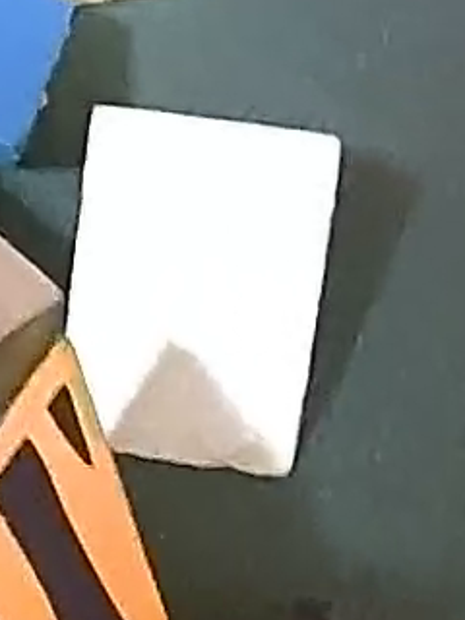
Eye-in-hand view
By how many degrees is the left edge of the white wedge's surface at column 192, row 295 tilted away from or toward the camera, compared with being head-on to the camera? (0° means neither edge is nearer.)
0°

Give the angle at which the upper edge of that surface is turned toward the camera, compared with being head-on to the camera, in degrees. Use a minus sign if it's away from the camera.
1

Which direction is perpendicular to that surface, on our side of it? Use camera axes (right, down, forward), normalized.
x=0.03, y=0.03, z=-1.00

